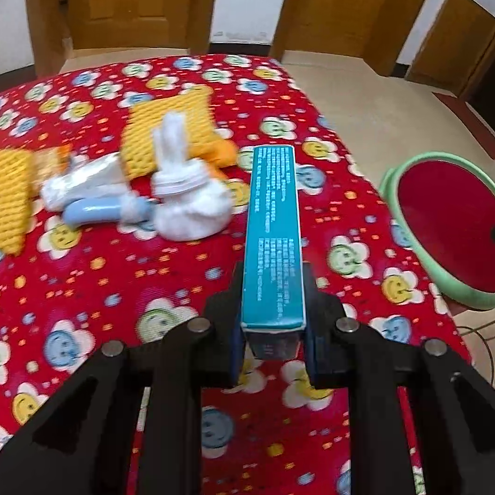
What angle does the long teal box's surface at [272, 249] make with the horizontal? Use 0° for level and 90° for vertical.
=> 14°.
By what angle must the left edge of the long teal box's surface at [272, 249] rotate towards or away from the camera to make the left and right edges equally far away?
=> Turn it towards the camera by 1°.
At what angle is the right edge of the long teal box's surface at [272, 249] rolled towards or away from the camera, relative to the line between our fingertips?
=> Towards by 1°.
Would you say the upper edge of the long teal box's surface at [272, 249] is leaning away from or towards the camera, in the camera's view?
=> Away.
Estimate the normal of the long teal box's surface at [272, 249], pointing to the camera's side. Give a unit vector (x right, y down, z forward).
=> x=-0.08, y=-0.56, z=-0.82
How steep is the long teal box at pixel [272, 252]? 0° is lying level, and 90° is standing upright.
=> 5°.
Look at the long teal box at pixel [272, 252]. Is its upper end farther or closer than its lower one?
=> Farther.
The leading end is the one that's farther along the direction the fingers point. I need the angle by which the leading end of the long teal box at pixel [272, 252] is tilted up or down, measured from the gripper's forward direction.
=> Up by 31°.
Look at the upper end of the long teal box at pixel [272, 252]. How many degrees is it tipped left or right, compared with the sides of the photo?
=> Right by 1°.
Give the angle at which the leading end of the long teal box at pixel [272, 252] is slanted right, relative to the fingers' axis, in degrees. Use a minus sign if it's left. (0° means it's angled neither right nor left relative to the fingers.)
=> 0
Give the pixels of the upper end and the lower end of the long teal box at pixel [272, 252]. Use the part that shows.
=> [273, 144] and [271, 359]
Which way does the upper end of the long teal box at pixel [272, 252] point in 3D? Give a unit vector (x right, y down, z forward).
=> x=0.06, y=-0.83, z=0.55
